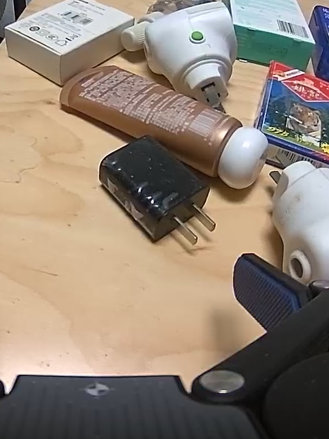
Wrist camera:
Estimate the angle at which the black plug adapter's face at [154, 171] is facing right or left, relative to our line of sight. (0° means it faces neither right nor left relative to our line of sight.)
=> Right by 7 deg.
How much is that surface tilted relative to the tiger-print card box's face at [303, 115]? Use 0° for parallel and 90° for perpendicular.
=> 2 deg.
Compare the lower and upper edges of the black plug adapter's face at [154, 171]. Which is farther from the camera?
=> The upper edge.
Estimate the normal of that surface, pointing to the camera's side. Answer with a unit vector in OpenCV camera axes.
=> (0.12, -0.56, -0.82)
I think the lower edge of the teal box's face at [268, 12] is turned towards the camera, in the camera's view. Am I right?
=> Yes.
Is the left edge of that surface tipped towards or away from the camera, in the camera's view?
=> Towards the camera.
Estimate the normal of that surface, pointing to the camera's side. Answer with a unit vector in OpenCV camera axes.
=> (0.16, -0.56, -0.81)
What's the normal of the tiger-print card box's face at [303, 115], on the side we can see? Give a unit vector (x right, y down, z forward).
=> (0.15, -0.56, -0.81)
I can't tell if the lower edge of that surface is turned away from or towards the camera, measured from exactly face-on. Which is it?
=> Towards the camera.
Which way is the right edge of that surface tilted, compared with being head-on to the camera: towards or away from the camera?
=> Away from the camera.
